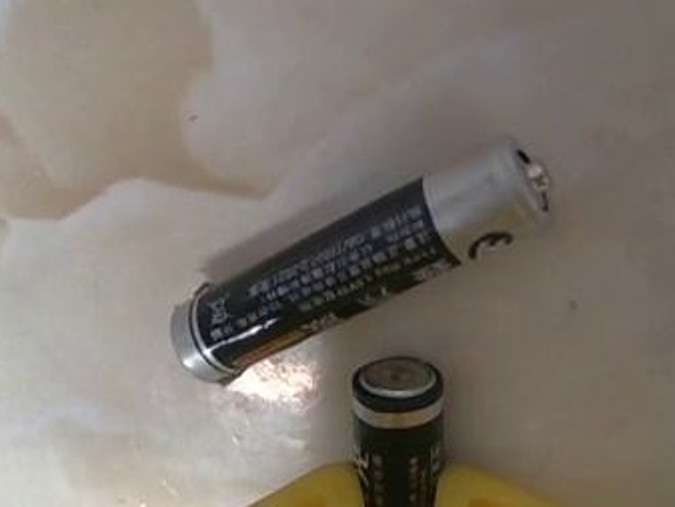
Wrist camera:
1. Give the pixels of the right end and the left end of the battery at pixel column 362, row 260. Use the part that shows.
column 542, row 165 and column 178, row 357
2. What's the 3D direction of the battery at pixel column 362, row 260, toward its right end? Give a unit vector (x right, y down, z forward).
(0.81, -0.43, -0.38)
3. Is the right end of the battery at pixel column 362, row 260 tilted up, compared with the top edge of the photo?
Yes.
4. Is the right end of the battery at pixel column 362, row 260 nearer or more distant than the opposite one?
Nearer.
